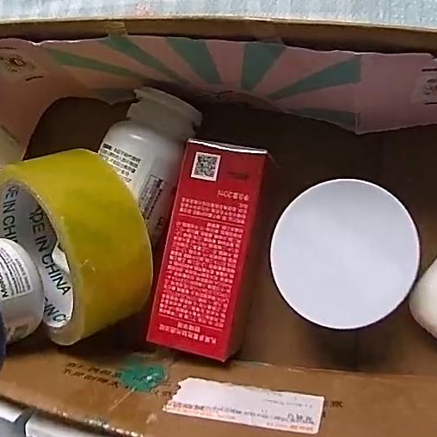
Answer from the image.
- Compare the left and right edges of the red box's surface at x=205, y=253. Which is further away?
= the left edge
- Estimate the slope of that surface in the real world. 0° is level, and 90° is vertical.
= 1°
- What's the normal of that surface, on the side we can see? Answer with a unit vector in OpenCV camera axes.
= x=-0.26, y=-0.08, z=-0.96
